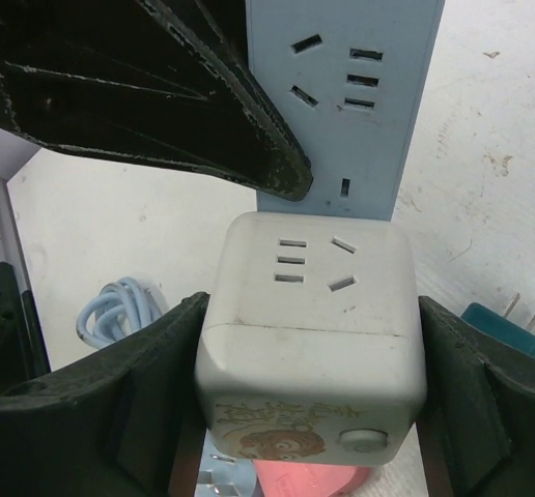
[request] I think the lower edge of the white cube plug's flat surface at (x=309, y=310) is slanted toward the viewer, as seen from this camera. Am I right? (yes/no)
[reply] yes
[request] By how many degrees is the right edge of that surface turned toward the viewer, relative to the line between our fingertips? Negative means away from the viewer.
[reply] -4
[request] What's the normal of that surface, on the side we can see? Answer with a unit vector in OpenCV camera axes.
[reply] x=-0.02, y=-0.65, z=-0.76
